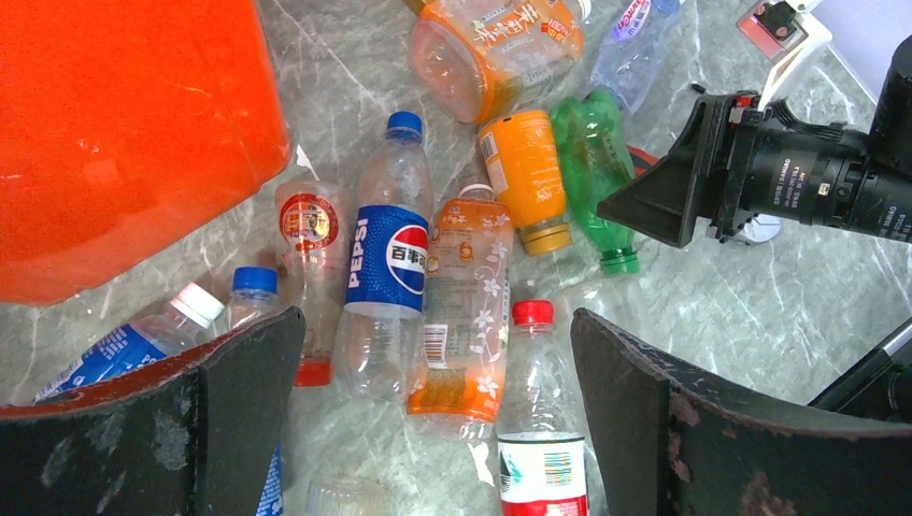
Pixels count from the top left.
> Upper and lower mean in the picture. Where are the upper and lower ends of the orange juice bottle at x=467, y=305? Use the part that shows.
x=479, y=177 and x=454, y=438
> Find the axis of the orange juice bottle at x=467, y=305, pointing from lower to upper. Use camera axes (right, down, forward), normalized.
[0.10, -0.93, 0.36]
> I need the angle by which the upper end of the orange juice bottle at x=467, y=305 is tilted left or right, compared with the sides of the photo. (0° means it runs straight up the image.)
Right by 5°
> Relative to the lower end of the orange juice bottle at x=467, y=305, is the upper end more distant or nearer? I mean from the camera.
More distant
